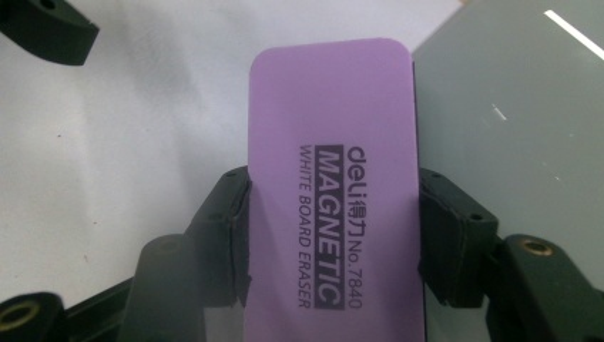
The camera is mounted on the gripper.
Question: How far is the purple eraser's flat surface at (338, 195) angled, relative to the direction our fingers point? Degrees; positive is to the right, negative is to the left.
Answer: -12

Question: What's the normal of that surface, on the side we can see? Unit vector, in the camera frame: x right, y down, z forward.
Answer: [-0.18, -0.18, -0.97]

